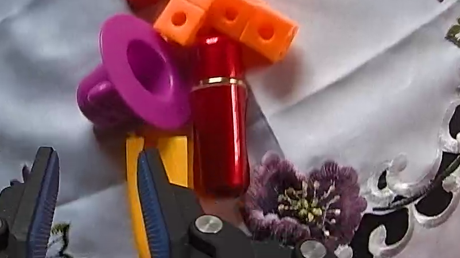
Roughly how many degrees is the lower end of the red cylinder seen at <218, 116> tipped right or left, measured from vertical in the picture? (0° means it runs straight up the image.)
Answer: 4 deg right
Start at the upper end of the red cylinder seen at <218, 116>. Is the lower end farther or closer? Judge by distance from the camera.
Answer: closer
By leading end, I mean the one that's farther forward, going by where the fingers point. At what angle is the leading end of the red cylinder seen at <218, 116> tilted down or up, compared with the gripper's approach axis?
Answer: 54 deg up
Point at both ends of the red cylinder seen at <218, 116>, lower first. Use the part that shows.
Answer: <221, 198> and <211, 34>
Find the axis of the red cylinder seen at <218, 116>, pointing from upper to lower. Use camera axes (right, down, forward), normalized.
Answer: [0.07, 0.98, -0.16]
